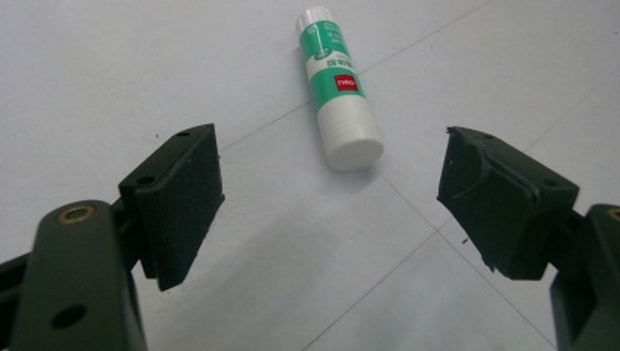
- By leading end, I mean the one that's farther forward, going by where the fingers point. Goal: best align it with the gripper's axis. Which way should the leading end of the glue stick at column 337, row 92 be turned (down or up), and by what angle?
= turn it down by 44 degrees
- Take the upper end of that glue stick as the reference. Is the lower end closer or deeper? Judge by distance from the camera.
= closer
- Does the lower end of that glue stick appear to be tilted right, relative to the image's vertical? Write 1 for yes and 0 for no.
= 1
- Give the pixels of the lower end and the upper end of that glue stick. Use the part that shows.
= column 360, row 169 and column 312, row 7
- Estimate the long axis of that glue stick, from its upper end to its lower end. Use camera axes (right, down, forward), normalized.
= x=0.18, y=0.87, z=-0.46
